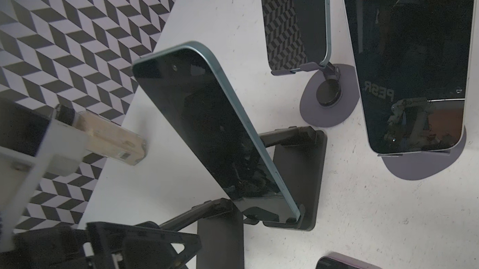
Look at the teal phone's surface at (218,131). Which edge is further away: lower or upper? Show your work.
Normal (right, down, forward): x=-0.49, y=0.58, z=-0.65
Result: lower
